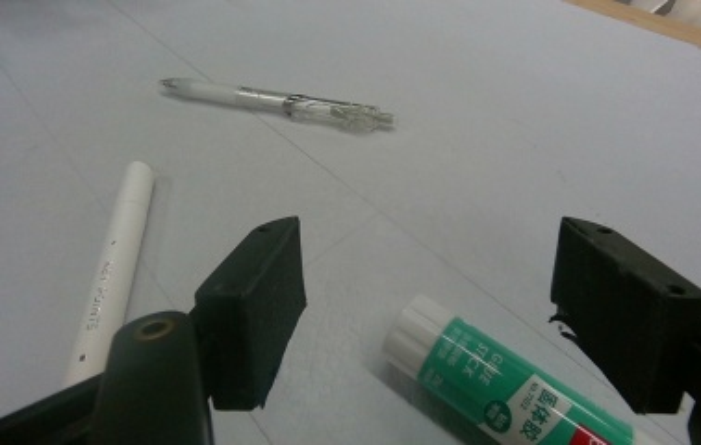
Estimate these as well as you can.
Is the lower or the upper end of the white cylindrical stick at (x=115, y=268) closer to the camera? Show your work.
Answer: Ends: upper (x=143, y=163); lower (x=83, y=386)
Axis, lower to upper (right, down, forward): [-0.15, -0.74, 0.65]
Result: Lower
